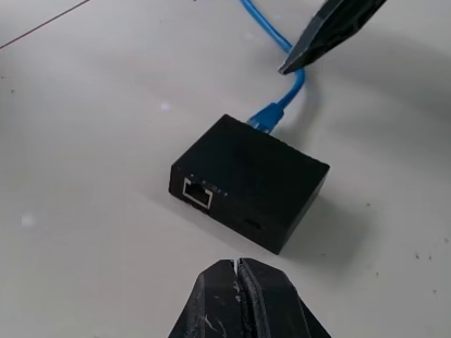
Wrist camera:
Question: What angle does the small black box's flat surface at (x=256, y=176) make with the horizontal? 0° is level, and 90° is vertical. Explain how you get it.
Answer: Normal (right, down, forward): (0.12, -0.67, -0.73)
Up: (0.15, -0.69, -0.71)
Result: 2 deg

